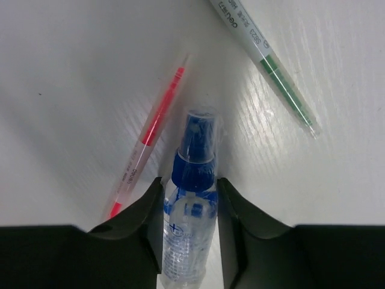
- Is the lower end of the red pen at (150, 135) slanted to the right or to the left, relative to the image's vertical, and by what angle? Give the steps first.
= Ends: lower (110, 218); upper (189, 54)
Result: Left by 26 degrees
